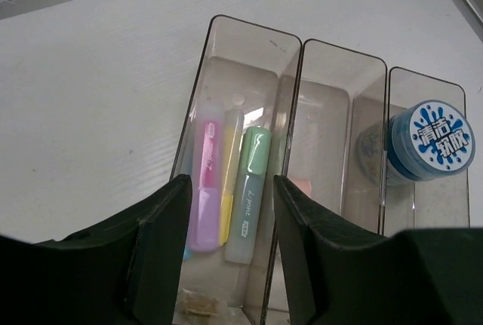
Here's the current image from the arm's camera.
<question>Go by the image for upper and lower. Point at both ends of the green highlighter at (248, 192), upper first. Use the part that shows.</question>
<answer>(258, 127) and (237, 262)</answer>
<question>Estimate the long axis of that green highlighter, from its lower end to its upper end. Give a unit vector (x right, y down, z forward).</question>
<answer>x=0.16, y=-0.97, z=0.18</answer>
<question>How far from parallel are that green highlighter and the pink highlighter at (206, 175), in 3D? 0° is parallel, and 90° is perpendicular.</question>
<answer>10 degrees</answer>
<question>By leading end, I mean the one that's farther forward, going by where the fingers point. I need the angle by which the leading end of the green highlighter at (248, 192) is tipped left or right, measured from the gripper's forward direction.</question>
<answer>10 degrees right</answer>
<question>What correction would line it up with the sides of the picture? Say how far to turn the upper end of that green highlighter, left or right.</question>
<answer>Turn it 9 degrees left</answer>
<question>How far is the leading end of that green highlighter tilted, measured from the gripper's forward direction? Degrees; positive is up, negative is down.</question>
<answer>26</answer>
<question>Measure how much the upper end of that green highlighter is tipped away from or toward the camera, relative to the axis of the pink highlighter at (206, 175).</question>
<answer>4 degrees toward the camera</answer>
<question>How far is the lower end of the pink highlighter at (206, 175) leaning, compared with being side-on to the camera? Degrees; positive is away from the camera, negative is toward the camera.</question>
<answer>-13</answer>
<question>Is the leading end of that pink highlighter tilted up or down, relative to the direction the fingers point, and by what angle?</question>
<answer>21 degrees up</answer>
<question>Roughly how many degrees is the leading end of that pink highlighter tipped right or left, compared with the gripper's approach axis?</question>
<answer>1 degree right</answer>
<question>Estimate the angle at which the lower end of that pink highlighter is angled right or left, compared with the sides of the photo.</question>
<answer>2 degrees left</answer>
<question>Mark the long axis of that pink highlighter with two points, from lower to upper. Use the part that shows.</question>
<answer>(203, 251) and (209, 103)</answer>
